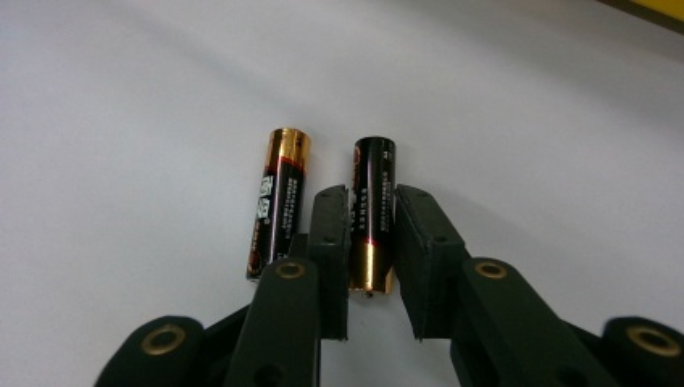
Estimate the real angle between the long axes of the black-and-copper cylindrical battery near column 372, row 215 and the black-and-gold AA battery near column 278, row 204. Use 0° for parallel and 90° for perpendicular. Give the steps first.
Ends: upper column 375, row 137; lower column 368, row 294
Axis, lower to upper (right, down, forward): [0.08, -0.92, 0.39]
Other ends: upper column 294, row 129; lower column 263, row 281
Other axis, lower to upper: [0.14, -0.94, 0.31]
Result: 6°
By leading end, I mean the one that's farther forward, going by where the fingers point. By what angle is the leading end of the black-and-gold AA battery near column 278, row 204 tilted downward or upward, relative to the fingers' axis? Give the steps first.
Ends: upper column 294, row 129; lower column 263, row 281
Axis, lower to upper (right, down, forward): [0.14, -0.94, 0.31]
Fingers: [-0.01, -0.30, 0.96]
Result: up by 55°
